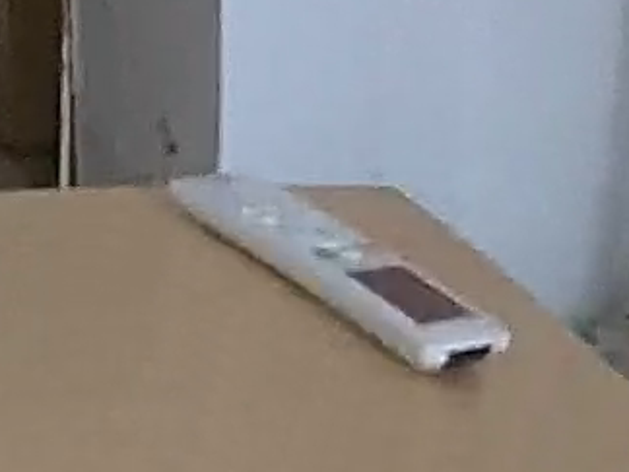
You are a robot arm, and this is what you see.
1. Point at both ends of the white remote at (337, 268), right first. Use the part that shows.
(492, 371) and (176, 172)
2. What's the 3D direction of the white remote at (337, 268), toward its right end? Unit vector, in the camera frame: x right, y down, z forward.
(0.61, 0.33, -0.72)
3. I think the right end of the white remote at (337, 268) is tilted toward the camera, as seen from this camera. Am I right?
yes
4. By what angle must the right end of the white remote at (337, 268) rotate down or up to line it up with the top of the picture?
turn it up by 32 degrees
